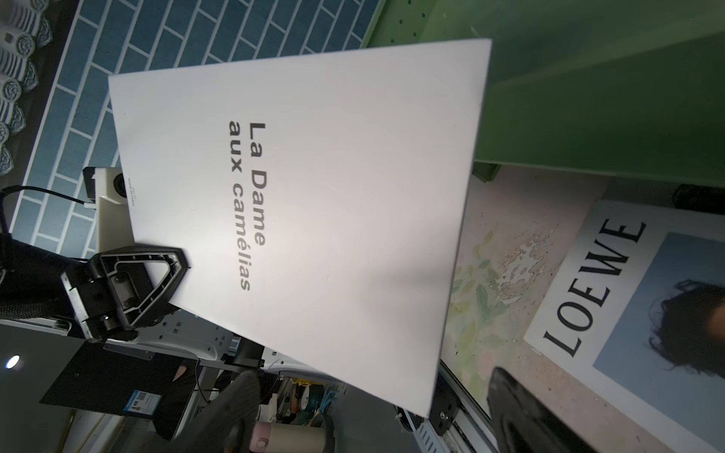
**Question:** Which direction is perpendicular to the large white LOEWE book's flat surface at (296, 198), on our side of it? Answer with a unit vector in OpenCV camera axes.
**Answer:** [-0.40, 0.17, -0.90]

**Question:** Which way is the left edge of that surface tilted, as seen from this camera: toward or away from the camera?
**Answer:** away

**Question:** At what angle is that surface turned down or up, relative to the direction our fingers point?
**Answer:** up by 14 degrees

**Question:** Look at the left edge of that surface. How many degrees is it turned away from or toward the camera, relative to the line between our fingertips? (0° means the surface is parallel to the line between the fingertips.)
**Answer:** away by 23 degrees

